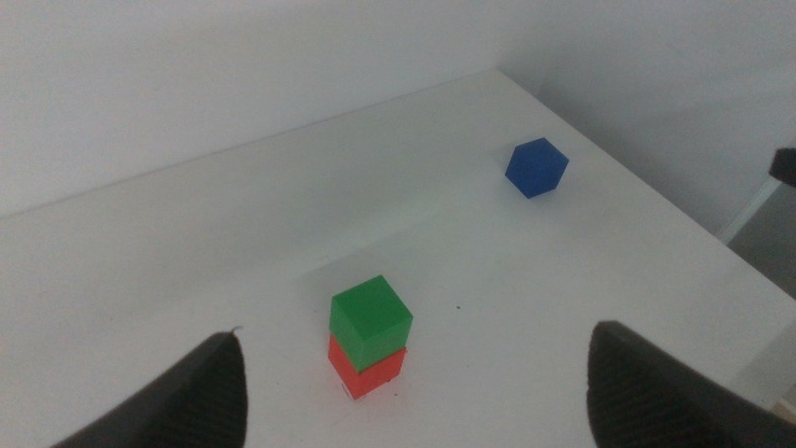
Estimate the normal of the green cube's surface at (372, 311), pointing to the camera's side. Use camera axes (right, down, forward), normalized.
[0.06, -0.63, -0.78]

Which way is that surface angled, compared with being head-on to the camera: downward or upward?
Up

